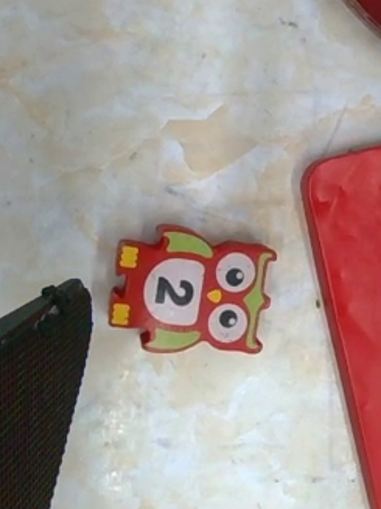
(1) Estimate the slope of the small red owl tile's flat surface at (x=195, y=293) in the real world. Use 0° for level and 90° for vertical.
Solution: 1 deg
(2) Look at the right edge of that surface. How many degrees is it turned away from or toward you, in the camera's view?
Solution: 7 deg away
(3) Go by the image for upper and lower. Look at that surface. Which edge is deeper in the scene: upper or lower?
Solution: lower
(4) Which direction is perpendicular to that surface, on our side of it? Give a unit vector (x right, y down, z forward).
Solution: x=0.11, y=0.13, z=-0.98
